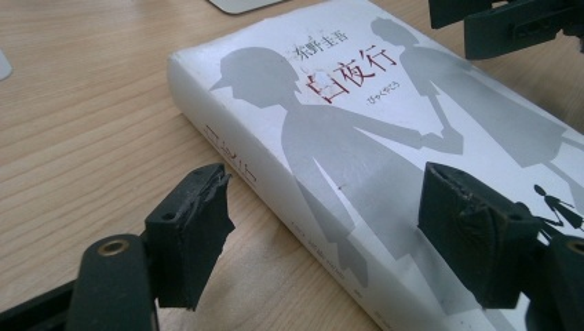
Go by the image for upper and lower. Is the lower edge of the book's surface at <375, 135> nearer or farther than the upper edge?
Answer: Nearer.
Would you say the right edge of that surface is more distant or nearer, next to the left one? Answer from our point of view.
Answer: More distant.
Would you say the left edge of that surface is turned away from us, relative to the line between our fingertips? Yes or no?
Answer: No.
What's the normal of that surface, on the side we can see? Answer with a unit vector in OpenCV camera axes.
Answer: [0.17, -0.55, -0.82]
